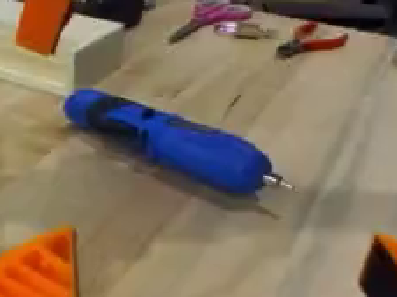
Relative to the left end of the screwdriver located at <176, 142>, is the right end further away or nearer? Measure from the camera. nearer
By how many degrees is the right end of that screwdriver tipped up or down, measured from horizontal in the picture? down by 23 deg
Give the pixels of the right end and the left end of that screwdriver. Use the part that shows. <291, 190> and <66, 96>
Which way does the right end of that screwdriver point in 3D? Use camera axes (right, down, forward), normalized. [0.82, 0.35, -0.44]
